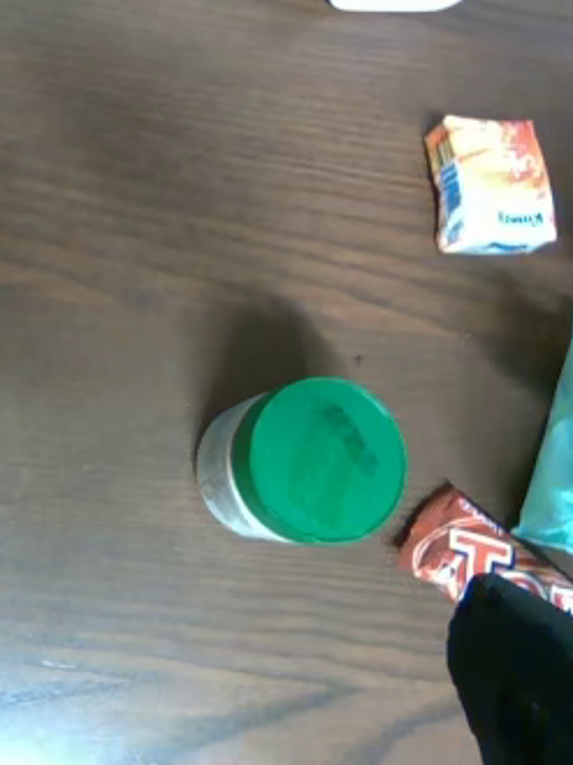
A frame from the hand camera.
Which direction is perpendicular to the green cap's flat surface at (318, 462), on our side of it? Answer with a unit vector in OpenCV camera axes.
x=0.38, y=-0.14, z=-0.92
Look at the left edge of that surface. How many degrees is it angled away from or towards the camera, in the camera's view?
towards the camera by 24 degrees
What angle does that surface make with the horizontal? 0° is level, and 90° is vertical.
1 degree
